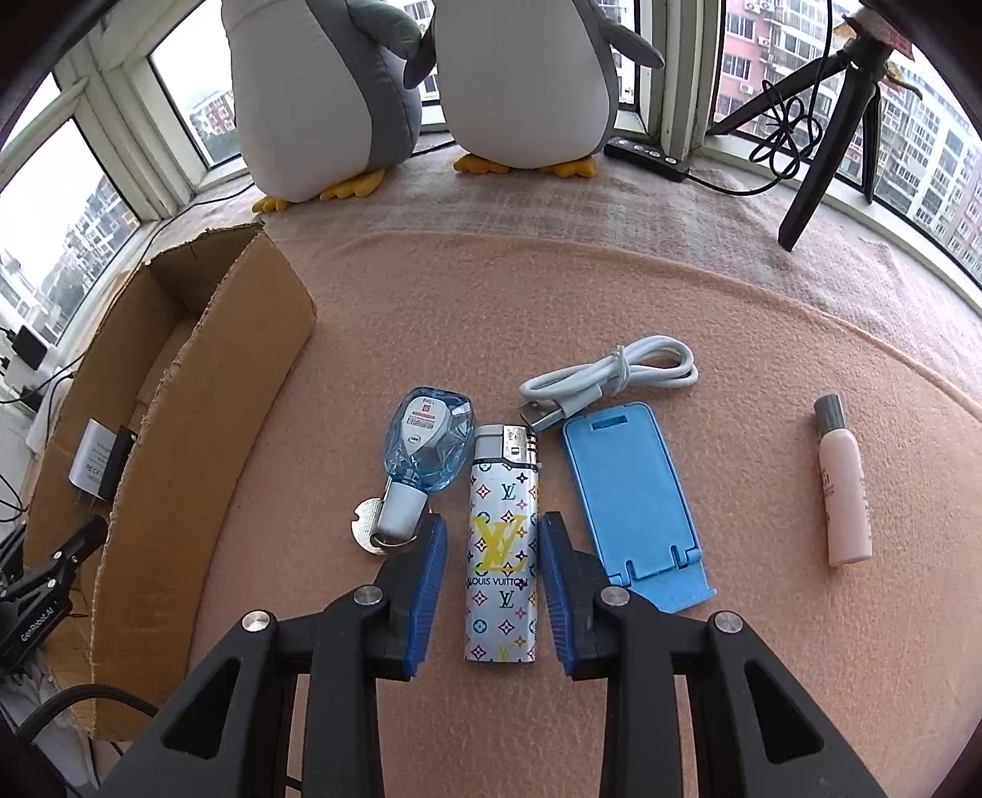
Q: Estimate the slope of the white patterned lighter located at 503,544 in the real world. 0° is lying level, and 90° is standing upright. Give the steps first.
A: Ends: upper 506,424; lower 500,662
Axis, lower to upper (right, down, forward): (0.03, -0.89, 0.45)
Up: (-0.13, -0.49, -0.86)
Result: 3 degrees
